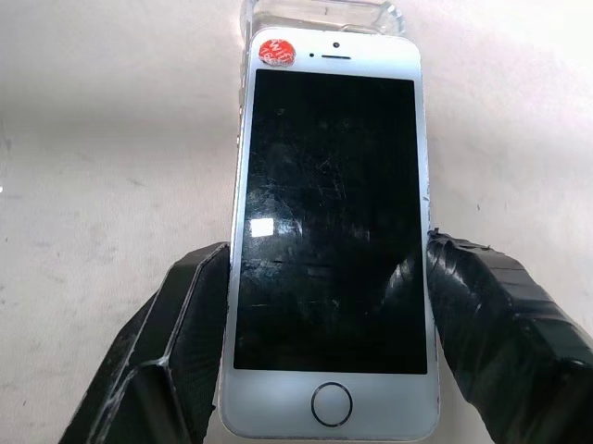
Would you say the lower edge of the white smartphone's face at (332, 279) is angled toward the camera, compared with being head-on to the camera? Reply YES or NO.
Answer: YES
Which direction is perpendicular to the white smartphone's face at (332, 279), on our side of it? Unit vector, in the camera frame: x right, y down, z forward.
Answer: (0.06, -0.29, -0.95)
